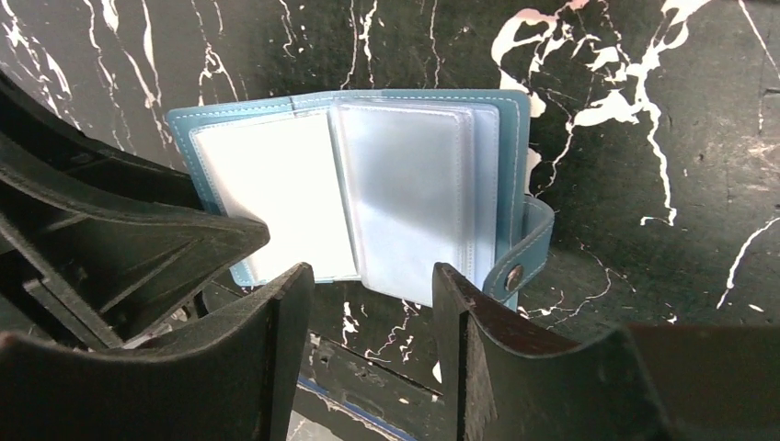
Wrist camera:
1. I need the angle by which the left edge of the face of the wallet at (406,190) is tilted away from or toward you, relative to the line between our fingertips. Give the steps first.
Normal (right, down, forward): x=-0.42, y=0.52, z=-0.74
Line between the fingertips: x=1.00, y=-0.01, z=0.01
Result: 26 degrees away from me
